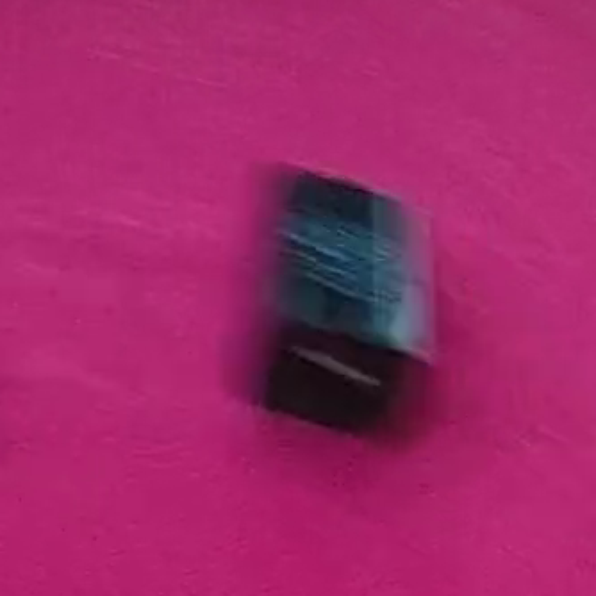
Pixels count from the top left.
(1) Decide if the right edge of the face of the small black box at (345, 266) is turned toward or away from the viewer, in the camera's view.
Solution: Away.
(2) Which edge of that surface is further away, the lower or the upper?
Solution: Upper.
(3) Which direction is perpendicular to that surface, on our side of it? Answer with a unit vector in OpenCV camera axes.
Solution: x=0.25, y=-0.72, z=-0.65
